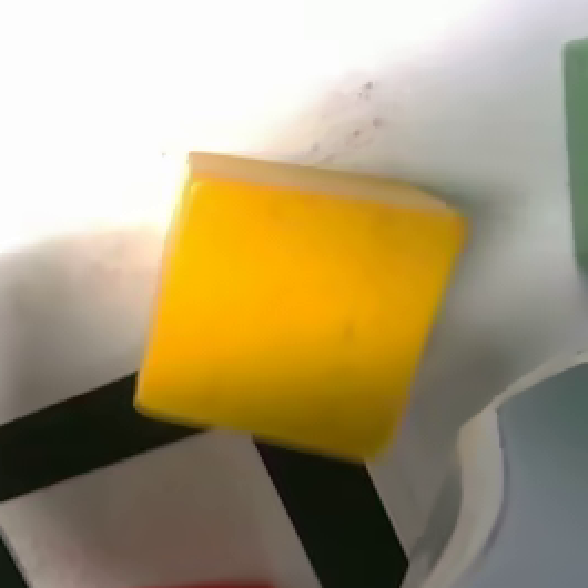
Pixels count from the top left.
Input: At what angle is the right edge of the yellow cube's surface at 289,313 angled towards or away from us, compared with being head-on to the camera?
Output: 7 deg away
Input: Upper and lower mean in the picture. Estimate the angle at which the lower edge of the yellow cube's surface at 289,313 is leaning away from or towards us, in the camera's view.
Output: 14 deg away
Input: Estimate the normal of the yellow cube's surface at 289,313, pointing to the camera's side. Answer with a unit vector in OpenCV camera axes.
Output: [0.13, 0.23, -0.97]
